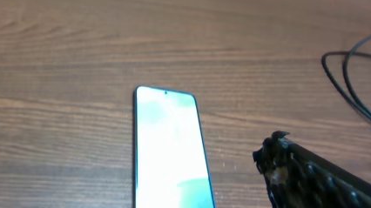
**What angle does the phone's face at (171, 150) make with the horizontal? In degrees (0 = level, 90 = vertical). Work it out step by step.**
Normal (right, down, forward): [0.38, -0.54, -0.75]
Up: [0.39, -0.54, -0.74]
Result: 1 degree

